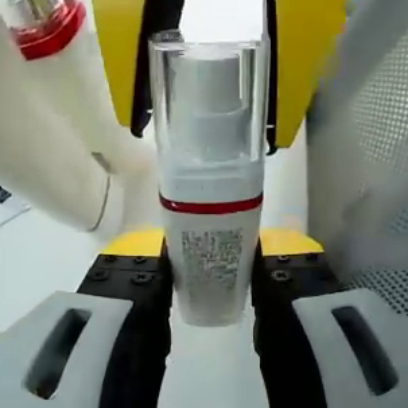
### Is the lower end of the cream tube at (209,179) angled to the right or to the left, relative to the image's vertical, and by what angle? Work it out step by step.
Ends: lower (209,325); upper (208,31)
Result: 0 degrees

